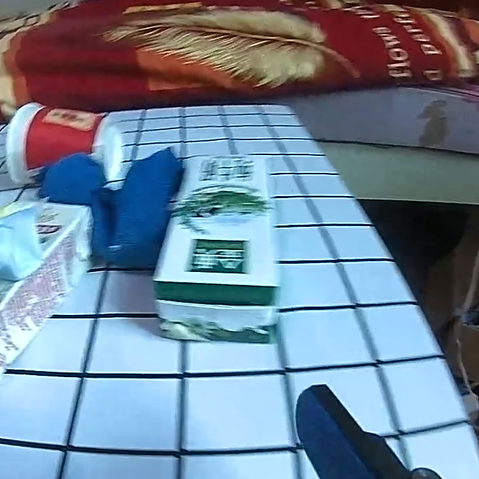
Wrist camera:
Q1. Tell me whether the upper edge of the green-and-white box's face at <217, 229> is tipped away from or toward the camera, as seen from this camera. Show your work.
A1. Normal (right, down, forward): (0.02, -0.80, -0.60)
Result: Away.

